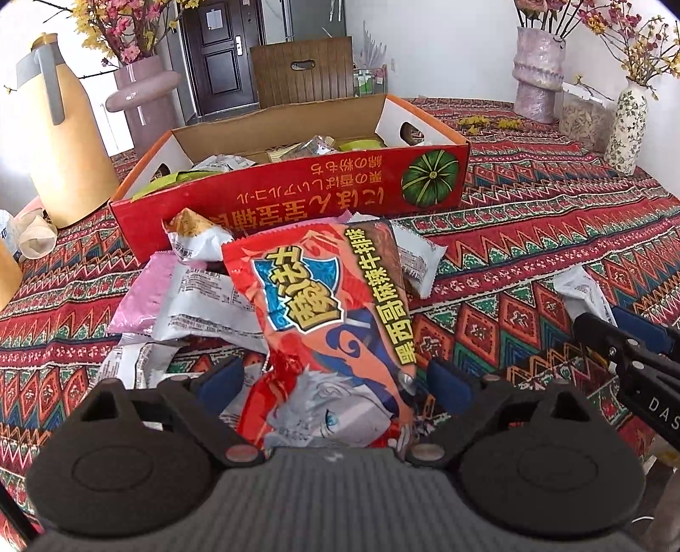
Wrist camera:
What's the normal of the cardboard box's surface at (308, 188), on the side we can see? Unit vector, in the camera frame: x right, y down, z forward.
[0.21, 0.69, -0.70]

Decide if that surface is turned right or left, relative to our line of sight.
Right.

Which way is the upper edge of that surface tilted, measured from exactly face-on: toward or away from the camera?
Toward the camera.

